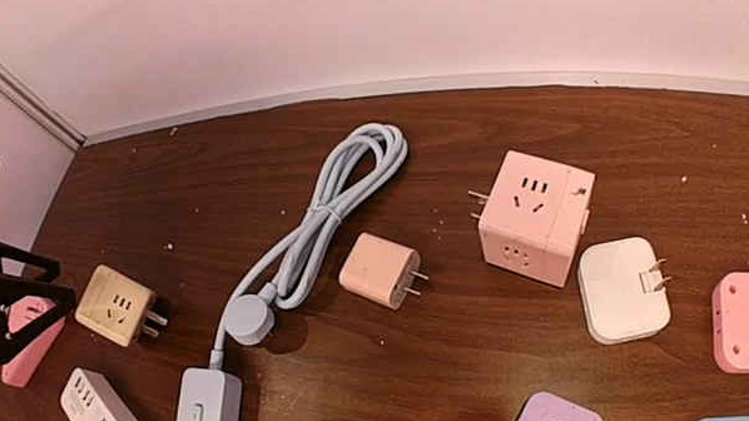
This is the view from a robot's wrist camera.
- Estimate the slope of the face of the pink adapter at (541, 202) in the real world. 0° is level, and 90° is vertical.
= 1 degree
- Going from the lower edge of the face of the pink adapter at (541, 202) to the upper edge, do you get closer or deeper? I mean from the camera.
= deeper
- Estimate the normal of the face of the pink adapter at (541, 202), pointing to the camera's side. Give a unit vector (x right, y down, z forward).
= x=-0.33, y=-0.48, z=-0.82
